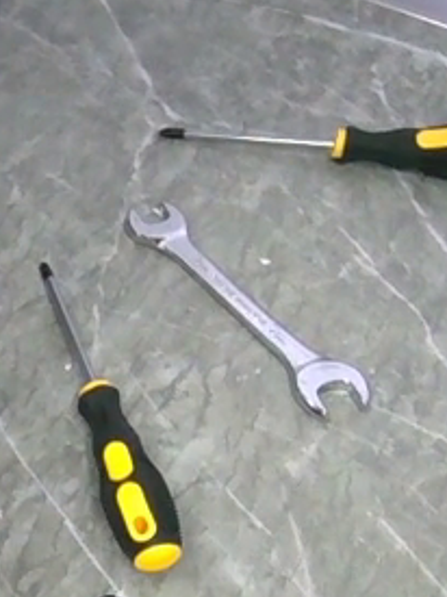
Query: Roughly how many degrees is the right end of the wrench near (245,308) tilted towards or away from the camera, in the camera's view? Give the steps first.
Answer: Ends: right (357,415); left (136,206)
Axis, left to right (right, down, forward): [0.64, 0.64, -0.43]
Result: Towards the camera by 25 deg
